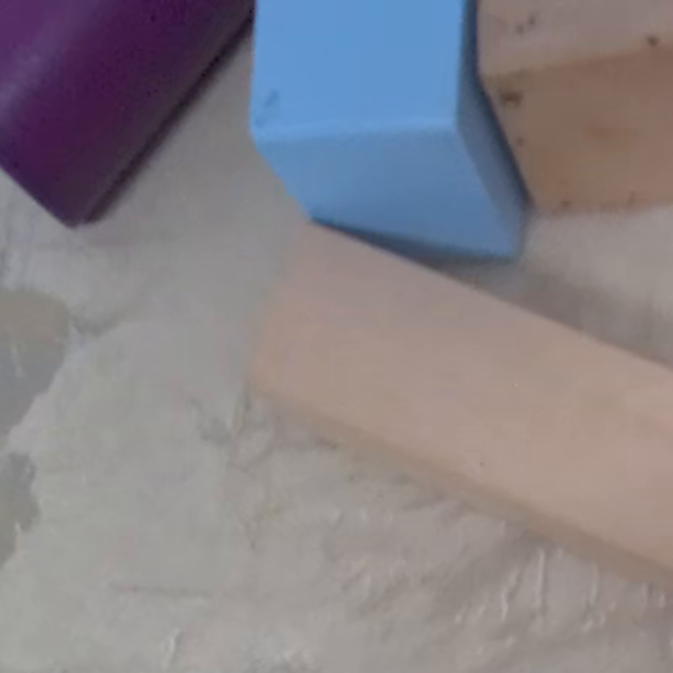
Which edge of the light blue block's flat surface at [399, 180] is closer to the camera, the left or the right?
right

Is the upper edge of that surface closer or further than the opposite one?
closer

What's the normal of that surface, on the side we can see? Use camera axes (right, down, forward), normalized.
[-0.15, 0.87, -0.47]

